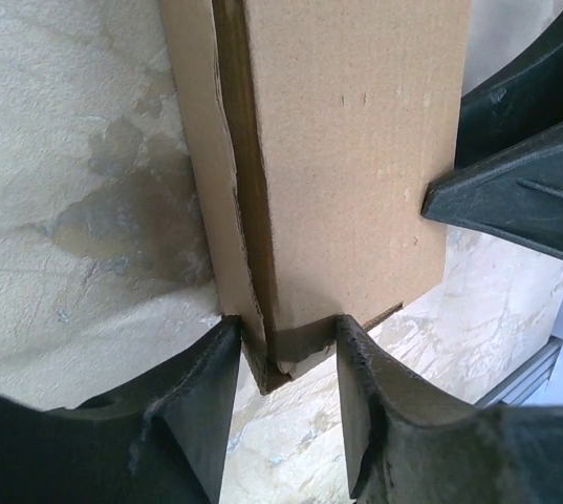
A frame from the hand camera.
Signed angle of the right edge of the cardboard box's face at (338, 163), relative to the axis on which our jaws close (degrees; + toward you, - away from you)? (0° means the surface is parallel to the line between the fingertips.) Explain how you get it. Normal (right, down, forward): x=0.59, y=0.32, z=-0.74
Line between the fingertips: x=1.00, y=0.00, z=-0.06
Result: -40
